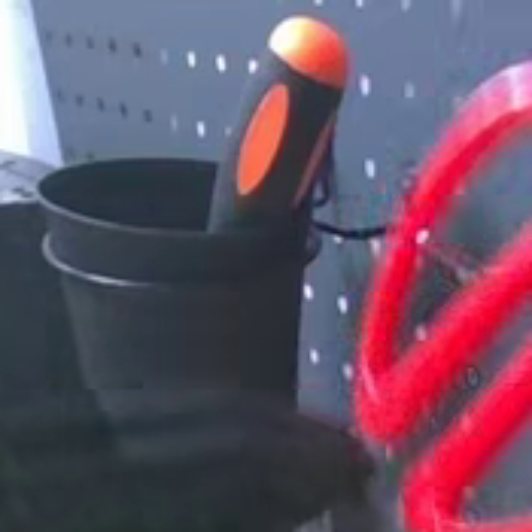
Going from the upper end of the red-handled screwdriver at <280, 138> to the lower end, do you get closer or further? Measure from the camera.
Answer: further
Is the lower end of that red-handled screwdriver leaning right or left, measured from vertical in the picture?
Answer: left
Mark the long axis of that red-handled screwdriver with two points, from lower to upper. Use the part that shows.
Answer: <238, 243> and <325, 26>
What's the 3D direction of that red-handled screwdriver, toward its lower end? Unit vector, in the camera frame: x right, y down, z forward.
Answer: (-0.38, 0.82, 0.43)
